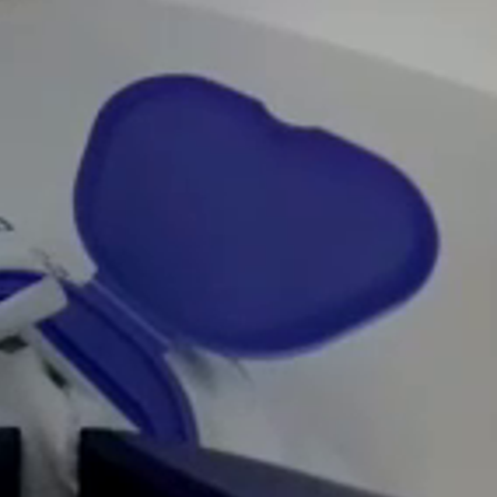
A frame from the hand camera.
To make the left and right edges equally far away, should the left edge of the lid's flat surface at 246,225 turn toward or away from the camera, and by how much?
Turn it toward the camera by 4 degrees.

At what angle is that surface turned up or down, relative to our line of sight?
Up by 22 degrees.

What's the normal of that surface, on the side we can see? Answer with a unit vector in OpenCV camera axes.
(-0.05, -0.33, -0.94)

